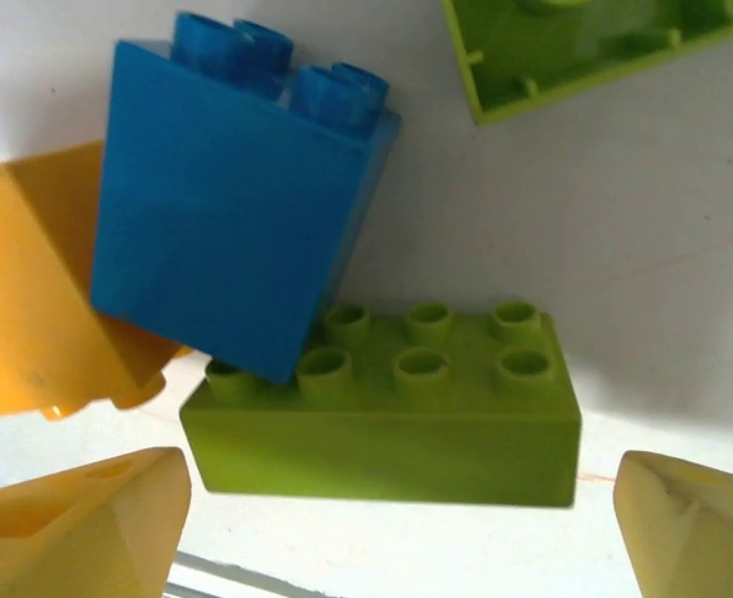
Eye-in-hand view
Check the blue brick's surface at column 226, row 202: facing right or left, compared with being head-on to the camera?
left
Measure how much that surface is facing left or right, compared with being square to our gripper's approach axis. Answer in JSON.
{"direction": "left", "degrees": 7}
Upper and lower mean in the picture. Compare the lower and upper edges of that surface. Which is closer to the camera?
upper
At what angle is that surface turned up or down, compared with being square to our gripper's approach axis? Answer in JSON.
{"direction": "none", "degrees": 0}
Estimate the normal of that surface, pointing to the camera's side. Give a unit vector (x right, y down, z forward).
x=-0.19, y=0.45, z=-0.87
